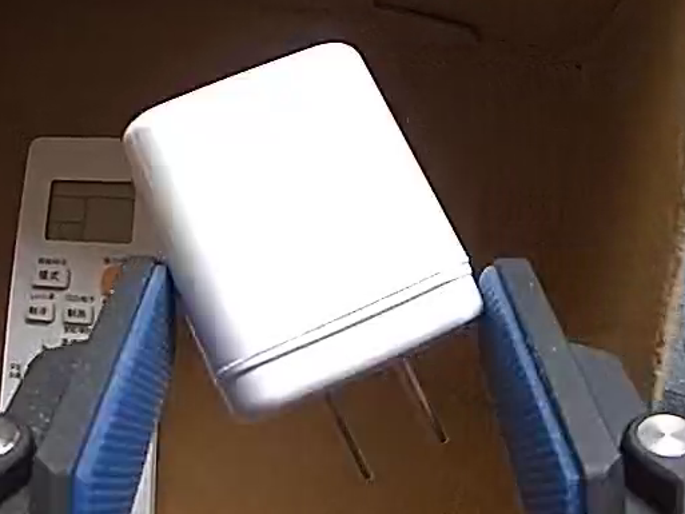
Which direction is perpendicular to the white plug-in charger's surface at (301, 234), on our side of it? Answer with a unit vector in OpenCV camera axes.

[0.11, -0.20, -0.97]

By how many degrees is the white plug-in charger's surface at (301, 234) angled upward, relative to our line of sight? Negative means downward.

13

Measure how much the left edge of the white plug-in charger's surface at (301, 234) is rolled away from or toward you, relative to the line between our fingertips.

Toward me by 5°.

